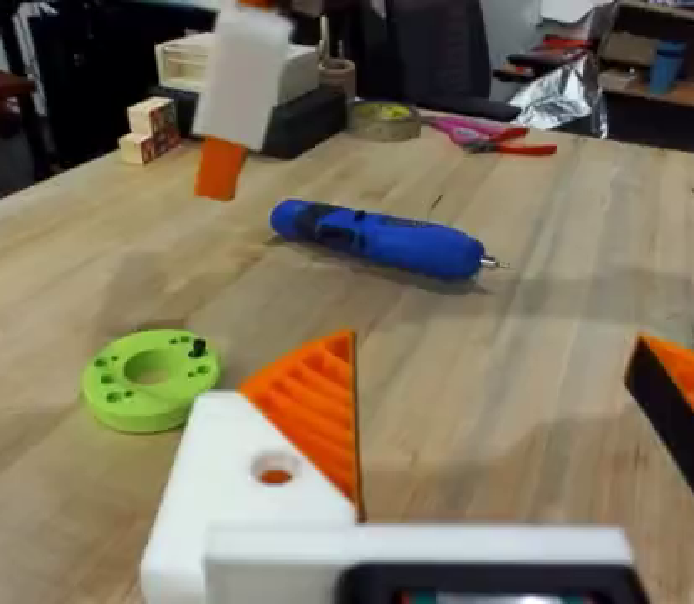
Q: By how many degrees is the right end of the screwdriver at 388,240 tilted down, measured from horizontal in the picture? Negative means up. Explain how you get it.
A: Ends: right 506,268; left 271,212
Result: 13
